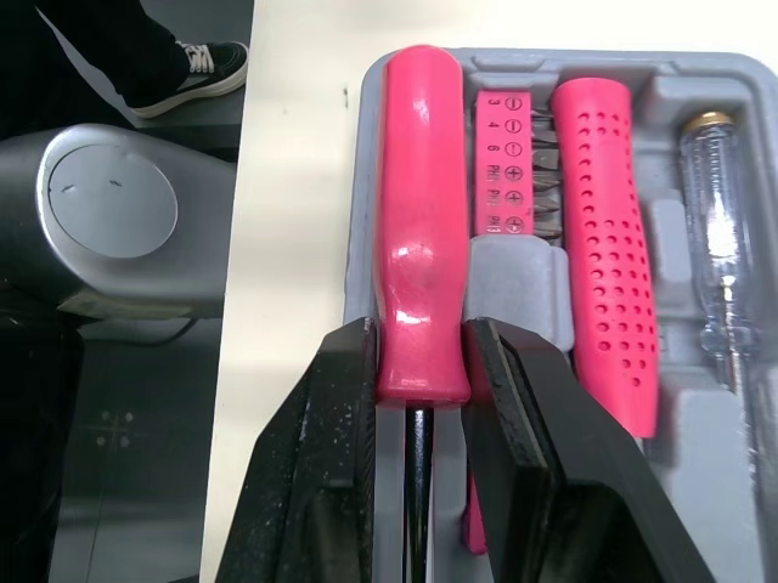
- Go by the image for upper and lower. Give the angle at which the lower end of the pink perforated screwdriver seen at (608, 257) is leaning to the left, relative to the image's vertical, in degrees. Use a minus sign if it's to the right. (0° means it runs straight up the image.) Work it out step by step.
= Ends: lower (628, 437); upper (585, 75)
Result: -7
